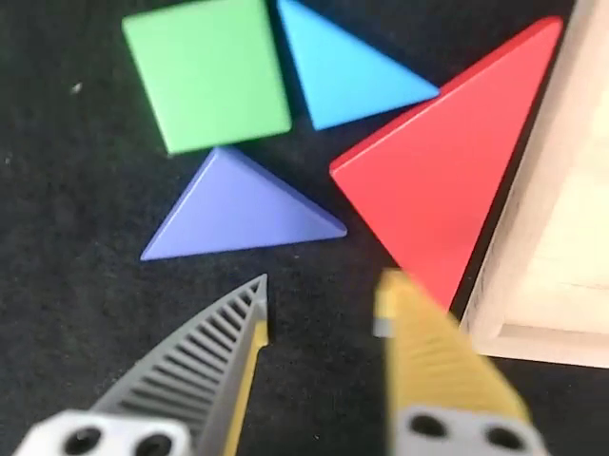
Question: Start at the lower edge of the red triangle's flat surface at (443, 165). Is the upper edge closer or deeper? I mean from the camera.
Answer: Closer

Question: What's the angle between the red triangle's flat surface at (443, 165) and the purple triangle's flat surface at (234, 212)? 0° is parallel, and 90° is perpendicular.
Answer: 2 deg

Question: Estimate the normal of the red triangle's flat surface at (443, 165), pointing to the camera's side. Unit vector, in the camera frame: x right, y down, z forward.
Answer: x=0.01, y=0.46, z=-0.89

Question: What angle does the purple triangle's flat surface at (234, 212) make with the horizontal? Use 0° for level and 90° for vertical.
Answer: 4 deg

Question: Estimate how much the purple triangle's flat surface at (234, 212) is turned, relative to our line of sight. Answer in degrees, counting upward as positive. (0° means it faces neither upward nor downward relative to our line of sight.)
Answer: -26

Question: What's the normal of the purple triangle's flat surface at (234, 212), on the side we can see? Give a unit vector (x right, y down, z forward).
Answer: x=0.04, y=0.46, z=-0.88

